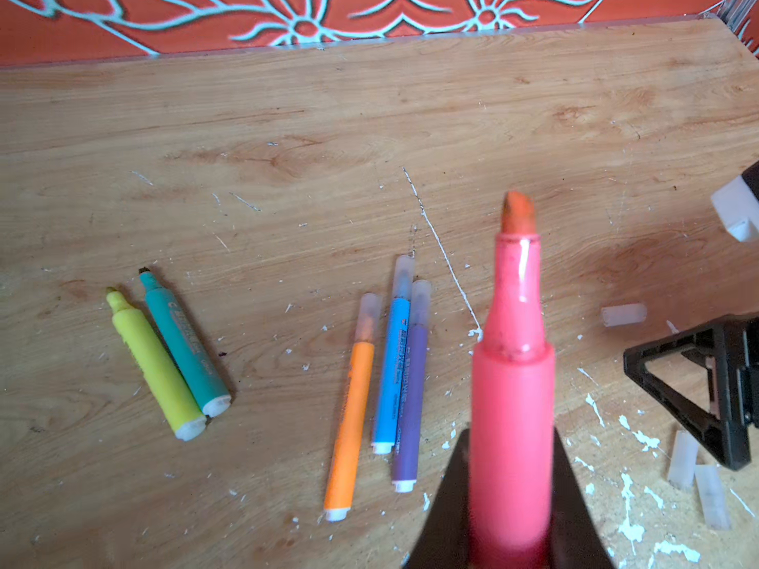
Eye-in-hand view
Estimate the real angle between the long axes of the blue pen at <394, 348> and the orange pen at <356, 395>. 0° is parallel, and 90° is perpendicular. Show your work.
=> Ends: lower <382, 454>; upper <405, 255>
Axis, upper to lower (right, down, forward): [-0.12, 0.90, -0.41]
Other ends: upper <372, 293>; lower <335, 521>
Other axis, lower to upper: [0.13, -0.91, 0.40]
Result: 1°
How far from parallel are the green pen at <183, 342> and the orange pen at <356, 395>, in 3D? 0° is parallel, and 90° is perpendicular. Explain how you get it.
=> Ends: upper <142, 267>; lower <221, 413>
Axis, lower to upper (right, down, forward): [-0.57, -0.71, 0.42]
Other ends: upper <372, 293>; lower <335, 521>
Other axis, lower to upper: [0.13, -0.91, 0.40]
Result: 42°
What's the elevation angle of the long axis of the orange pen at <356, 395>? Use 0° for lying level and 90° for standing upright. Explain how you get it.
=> Ends: upper <372, 293>; lower <335, 521>
Axis, lower to upper (right, down, forward): [0.13, -0.91, 0.40]
Up: [-0.15, -0.40, -0.90]
Result: 1°
